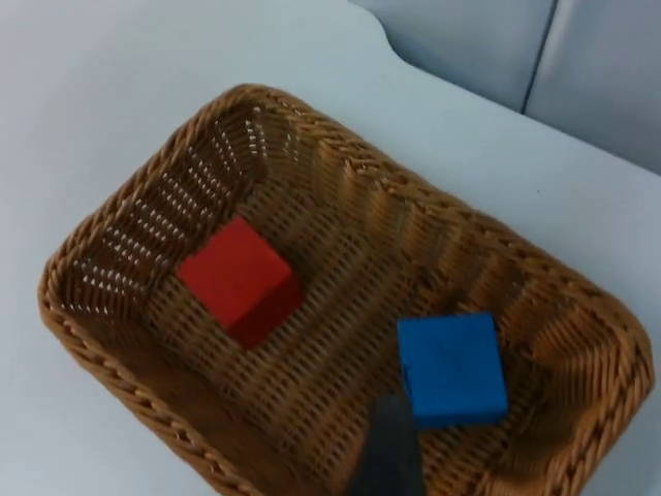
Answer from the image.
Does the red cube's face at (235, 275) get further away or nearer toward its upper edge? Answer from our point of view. Further away
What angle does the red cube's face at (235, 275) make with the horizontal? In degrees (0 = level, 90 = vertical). 3°
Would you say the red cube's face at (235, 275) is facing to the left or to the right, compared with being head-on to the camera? To the left
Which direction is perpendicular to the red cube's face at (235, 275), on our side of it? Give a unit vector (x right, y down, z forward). (-0.10, -0.40, -0.91)
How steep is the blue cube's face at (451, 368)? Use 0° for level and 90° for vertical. 4°
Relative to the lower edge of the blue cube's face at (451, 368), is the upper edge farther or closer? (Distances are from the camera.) Farther
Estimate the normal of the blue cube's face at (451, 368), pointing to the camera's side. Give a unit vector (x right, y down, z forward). (-0.13, -0.38, -0.91)
